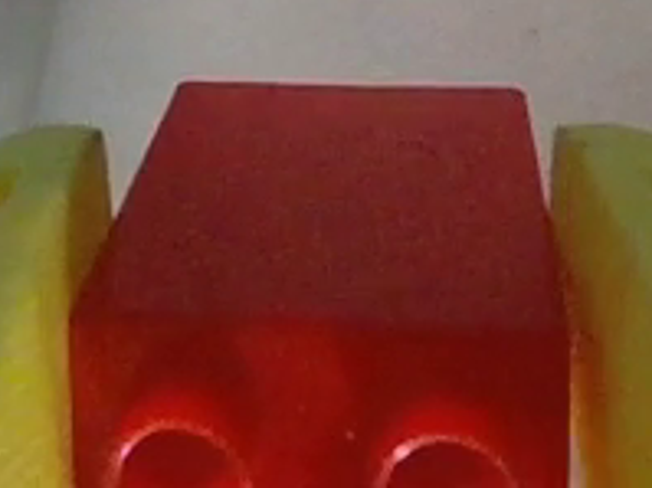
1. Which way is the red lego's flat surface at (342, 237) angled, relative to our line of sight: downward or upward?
Up
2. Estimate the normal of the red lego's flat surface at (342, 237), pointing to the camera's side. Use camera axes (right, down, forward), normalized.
x=0.02, y=-0.86, z=-0.51
